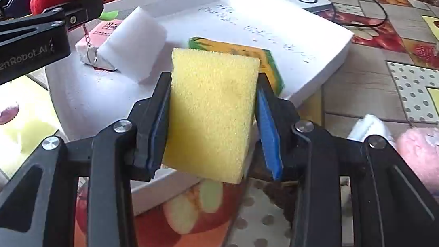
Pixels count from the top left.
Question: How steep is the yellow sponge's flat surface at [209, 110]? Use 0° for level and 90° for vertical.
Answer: 44°.

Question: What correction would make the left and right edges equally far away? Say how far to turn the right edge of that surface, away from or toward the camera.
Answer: Turn it 5° away from the camera.

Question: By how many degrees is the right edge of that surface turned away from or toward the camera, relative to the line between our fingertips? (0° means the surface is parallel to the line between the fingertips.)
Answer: 5° toward the camera.

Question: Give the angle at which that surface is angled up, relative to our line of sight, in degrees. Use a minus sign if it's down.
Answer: -1

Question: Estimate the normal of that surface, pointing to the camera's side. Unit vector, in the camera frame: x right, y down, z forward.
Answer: x=-0.06, y=0.08, z=-1.00

